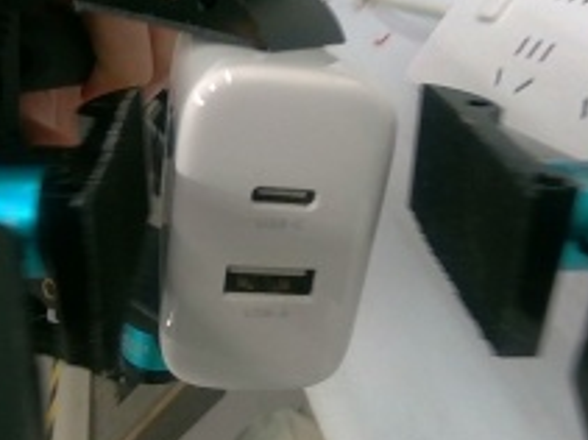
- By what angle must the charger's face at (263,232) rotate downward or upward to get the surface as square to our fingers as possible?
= turn it 3 degrees up
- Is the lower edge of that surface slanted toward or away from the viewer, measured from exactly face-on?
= away
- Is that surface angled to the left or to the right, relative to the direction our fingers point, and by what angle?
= 1 degree right
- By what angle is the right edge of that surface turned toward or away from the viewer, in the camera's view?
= 5 degrees away
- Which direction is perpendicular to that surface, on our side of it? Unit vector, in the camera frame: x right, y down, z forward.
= x=0.12, y=0.44, z=-0.89
